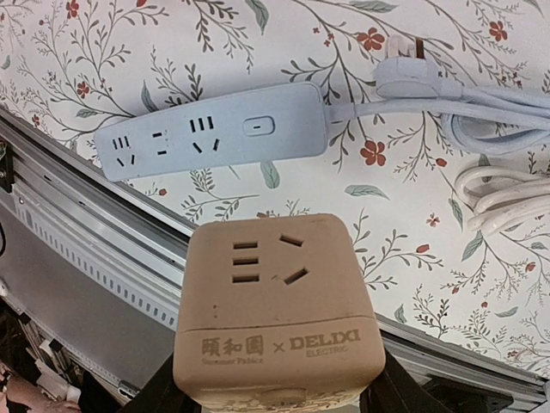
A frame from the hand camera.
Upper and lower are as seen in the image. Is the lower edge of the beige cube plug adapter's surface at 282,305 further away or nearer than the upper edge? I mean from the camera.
Nearer
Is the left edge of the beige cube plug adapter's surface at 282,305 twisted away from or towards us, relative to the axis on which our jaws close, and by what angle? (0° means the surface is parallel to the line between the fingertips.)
0 deg
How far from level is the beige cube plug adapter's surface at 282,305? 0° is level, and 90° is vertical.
76 deg
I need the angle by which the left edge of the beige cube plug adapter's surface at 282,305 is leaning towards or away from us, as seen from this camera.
1 deg away
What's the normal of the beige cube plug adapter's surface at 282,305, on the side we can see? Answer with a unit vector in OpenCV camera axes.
[-0.03, -0.74, -0.67]
